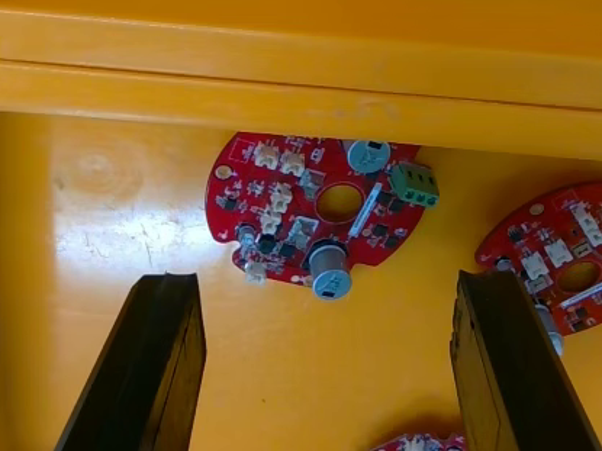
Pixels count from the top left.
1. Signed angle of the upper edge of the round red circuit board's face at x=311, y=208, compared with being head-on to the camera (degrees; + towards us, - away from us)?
40
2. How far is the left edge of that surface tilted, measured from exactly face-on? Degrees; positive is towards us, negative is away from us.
8
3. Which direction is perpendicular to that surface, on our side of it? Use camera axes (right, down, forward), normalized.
(0.09, 0.66, -0.75)
